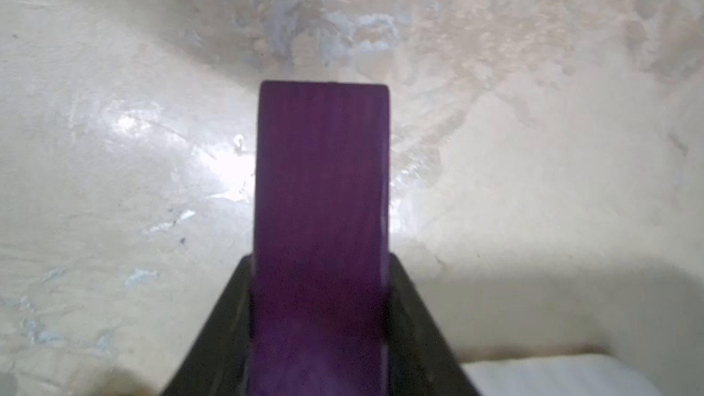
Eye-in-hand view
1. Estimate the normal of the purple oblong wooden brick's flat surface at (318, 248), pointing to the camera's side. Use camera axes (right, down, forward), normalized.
x=0.06, y=0.24, z=-0.97
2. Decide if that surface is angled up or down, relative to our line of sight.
down
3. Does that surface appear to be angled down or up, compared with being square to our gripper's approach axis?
up
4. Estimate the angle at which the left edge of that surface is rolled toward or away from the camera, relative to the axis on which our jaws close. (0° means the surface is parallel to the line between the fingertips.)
2 degrees away from the camera
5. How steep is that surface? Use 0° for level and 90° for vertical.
25 degrees
